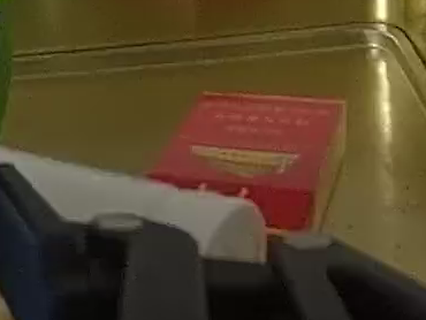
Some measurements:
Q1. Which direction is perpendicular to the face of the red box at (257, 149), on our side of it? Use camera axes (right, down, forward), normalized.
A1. (-0.04, -0.86, -0.51)

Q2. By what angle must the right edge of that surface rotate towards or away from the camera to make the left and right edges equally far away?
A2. Turn it 2 degrees away from the camera

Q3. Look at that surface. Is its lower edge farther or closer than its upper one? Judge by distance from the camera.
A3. Closer

